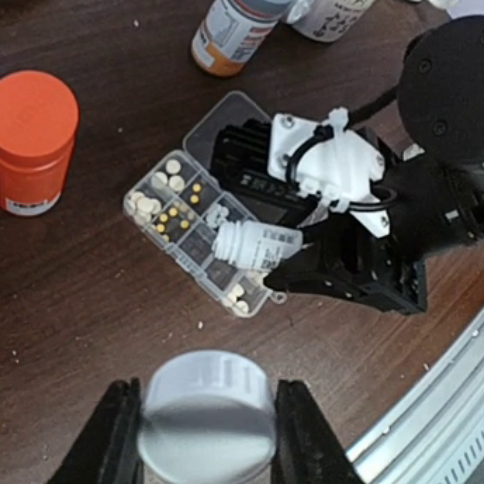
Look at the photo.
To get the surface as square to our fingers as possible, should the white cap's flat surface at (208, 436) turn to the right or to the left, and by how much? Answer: turn it 3° right
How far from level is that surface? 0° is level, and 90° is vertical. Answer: 37°
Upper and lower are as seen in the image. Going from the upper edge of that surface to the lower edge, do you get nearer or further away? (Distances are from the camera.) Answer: further away
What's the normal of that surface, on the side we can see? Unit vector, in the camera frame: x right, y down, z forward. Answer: x=0.03, y=0.24, z=-0.97
